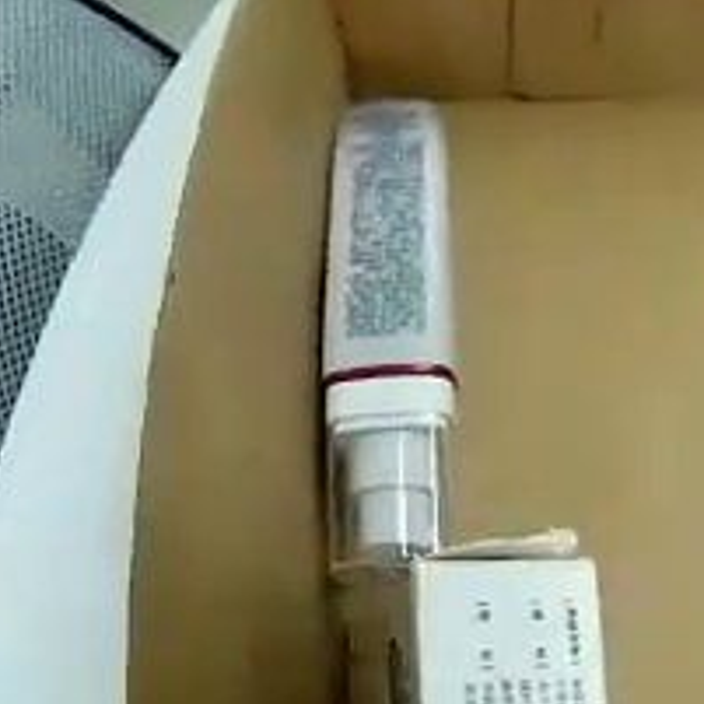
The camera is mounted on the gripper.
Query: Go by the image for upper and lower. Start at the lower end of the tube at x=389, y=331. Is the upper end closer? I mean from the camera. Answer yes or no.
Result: no
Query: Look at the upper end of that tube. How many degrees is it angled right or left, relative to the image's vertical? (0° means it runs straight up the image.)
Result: right by 2 degrees
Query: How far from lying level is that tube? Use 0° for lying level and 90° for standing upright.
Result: 3 degrees
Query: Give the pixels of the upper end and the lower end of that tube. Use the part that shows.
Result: x=403, y=102 and x=383, y=561
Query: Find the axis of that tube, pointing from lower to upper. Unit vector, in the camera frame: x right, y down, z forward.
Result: (0.04, -0.92, 0.39)
